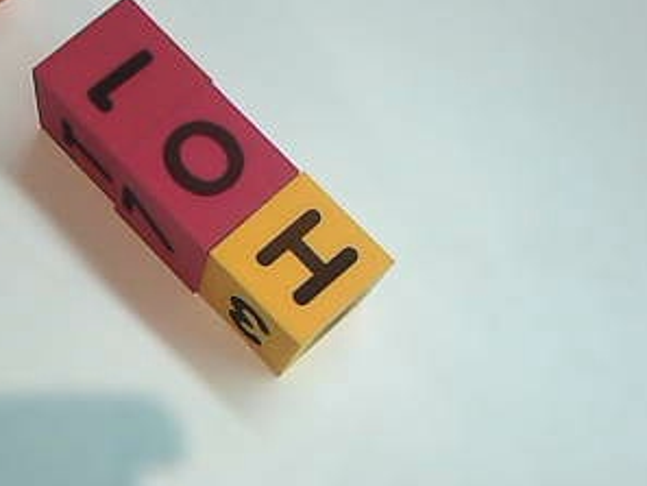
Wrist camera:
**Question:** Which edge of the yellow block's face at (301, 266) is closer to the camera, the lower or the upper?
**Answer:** Lower

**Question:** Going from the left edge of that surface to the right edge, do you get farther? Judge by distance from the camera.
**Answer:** Yes

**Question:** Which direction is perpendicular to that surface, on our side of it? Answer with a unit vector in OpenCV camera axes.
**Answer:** (0.20, -0.33, -0.92)

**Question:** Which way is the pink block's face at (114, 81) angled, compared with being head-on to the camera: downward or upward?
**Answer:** Up

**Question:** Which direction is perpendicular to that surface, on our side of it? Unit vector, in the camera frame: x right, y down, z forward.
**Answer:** (0.18, -0.32, -0.93)

